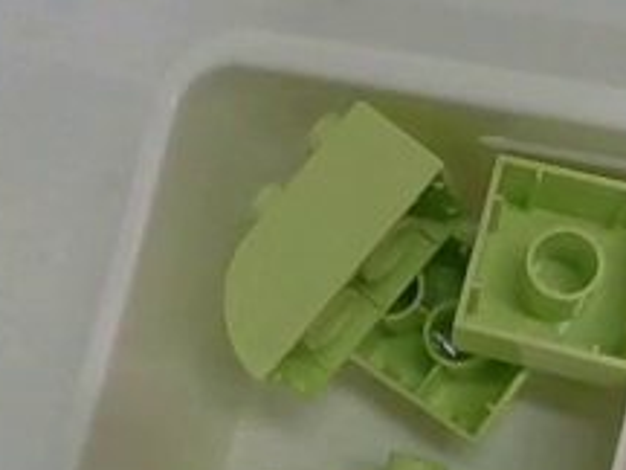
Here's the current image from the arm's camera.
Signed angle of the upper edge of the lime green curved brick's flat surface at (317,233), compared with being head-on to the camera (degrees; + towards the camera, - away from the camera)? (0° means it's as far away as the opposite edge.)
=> -15
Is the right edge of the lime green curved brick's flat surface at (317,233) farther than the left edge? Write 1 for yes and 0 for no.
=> 0
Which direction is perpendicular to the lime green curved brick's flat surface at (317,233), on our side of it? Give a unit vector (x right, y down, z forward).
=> [-0.26, -0.24, -0.94]
